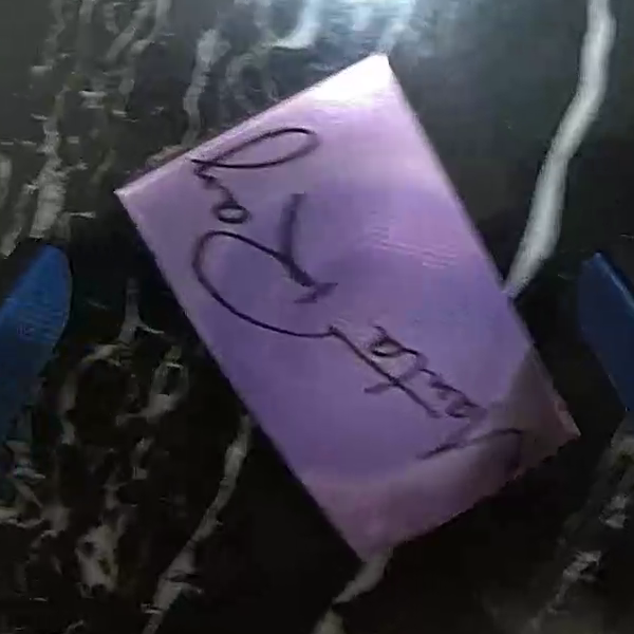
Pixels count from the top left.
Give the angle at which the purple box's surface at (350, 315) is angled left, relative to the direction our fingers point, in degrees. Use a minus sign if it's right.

-6

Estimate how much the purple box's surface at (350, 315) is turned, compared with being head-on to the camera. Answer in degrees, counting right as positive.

10

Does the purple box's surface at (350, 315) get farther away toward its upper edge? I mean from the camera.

no

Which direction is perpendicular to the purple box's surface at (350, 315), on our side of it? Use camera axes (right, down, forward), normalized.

[0.12, 0.30, -0.95]

